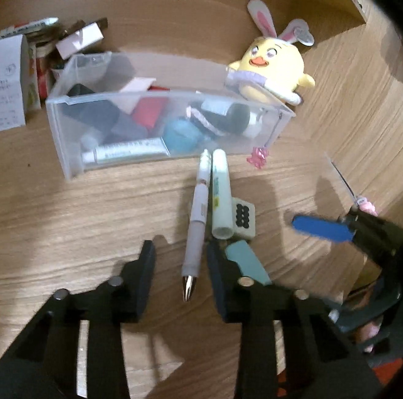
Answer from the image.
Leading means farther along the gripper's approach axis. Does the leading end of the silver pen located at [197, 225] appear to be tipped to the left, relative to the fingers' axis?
Nope
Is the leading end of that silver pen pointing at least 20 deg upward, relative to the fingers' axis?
Yep
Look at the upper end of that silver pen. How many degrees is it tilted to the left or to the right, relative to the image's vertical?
Right by 8 deg
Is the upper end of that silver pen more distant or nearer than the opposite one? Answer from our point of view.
More distant
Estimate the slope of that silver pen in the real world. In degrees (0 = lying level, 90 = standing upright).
2 deg
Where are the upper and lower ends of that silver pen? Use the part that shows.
[206, 149] and [185, 301]
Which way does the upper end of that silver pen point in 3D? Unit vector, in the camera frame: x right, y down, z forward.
[0.09, -0.75, 0.66]
